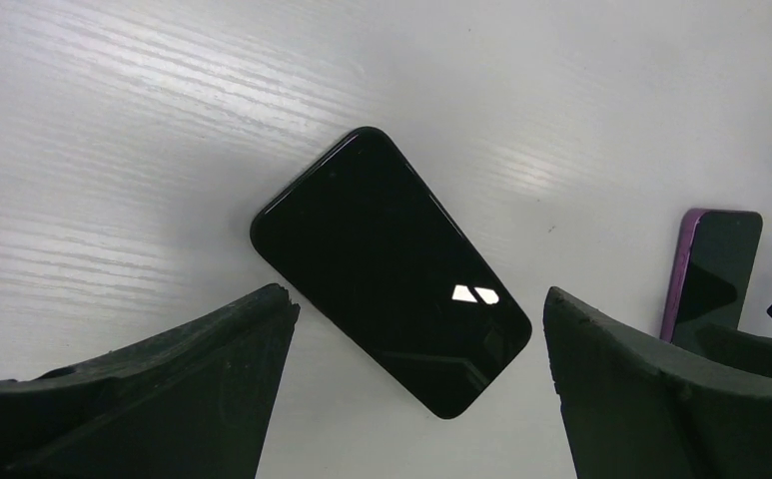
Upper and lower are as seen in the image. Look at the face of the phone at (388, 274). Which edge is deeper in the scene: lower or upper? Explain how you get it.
Normal (right, down, forward): x=0.29, y=0.20, z=-0.93
Result: Lower.
